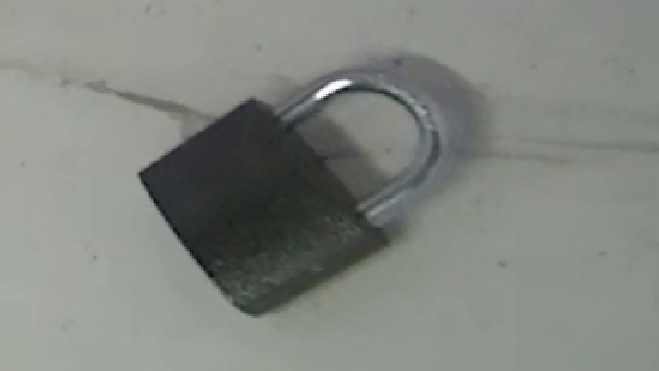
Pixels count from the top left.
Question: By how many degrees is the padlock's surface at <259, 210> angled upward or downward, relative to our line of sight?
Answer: Upward by 14 degrees.

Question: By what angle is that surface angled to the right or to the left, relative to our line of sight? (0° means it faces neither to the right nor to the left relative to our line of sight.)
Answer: To the left by 23 degrees.

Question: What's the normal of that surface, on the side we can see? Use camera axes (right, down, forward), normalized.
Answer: x=-0.36, y=-0.24, z=-0.90

